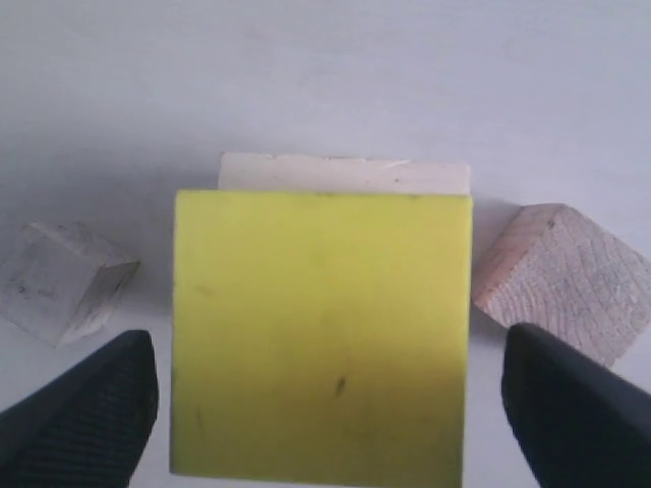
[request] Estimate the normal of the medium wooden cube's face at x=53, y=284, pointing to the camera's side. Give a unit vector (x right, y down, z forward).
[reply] x=-0.09, y=0.05, z=-0.99
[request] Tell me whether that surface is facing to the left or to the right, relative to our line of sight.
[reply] to the left
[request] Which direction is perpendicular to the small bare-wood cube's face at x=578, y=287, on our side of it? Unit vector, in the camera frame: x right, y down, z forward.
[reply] x=-0.10, y=0.07, z=-0.99
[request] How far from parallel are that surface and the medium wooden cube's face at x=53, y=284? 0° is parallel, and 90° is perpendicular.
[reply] 1°
